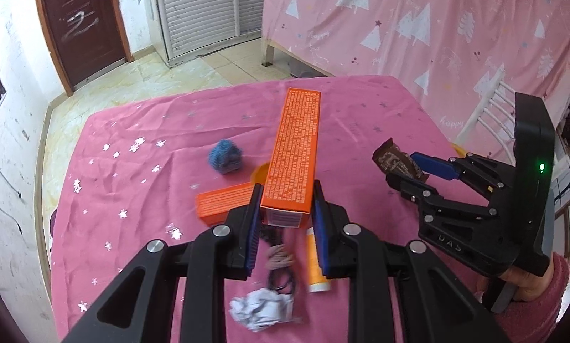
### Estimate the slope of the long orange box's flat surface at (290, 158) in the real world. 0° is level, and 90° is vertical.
4 degrees

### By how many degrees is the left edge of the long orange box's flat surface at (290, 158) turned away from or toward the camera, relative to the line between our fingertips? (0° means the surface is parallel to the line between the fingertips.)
toward the camera by 1 degree

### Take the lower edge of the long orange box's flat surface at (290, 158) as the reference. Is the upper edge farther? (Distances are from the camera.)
yes

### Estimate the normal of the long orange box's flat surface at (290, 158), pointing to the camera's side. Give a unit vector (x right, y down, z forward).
[0.03, -0.51, -0.86]

